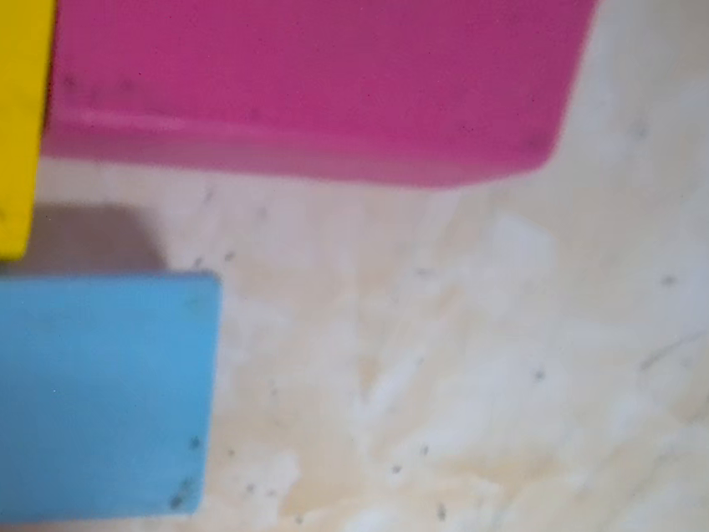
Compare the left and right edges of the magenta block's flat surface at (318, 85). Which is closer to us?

the left edge

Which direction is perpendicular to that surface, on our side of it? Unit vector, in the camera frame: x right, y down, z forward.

[0.62, 0.00, -0.79]

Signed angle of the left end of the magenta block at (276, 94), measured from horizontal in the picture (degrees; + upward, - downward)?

3

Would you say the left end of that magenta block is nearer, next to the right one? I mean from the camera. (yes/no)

yes

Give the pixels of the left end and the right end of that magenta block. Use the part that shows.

(49, 83) and (572, 111)

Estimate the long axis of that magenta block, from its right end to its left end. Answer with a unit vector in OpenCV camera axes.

[-0.78, -0.10, -0.61]

